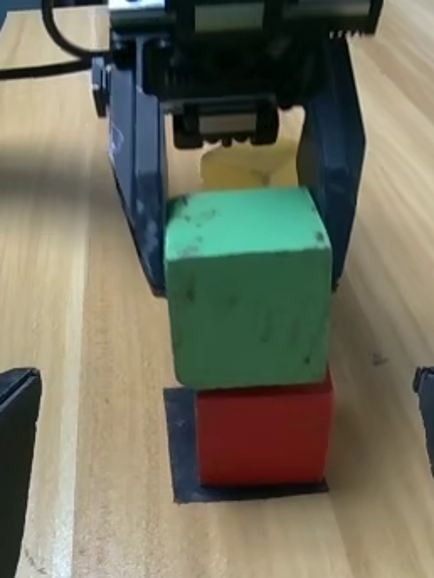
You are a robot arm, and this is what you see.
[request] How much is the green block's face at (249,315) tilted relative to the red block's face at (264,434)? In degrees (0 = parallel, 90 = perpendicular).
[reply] 1°.
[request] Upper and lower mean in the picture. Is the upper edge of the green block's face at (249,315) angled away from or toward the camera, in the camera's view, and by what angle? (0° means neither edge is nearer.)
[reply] 33° toward the camera.
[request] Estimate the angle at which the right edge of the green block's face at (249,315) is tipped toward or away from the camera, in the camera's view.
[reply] 8° away from the camera.
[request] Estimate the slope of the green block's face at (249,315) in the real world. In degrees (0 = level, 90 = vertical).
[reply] 85°.
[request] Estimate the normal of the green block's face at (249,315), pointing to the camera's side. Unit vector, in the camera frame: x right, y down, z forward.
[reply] (0.08, 0.51, -0.86)
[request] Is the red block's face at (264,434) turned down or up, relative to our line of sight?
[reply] Down.
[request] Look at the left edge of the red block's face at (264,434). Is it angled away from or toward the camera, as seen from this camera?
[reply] Toward the camera.
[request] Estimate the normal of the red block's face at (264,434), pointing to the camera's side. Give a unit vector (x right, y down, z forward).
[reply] (0.08, 0.53, -0.85)
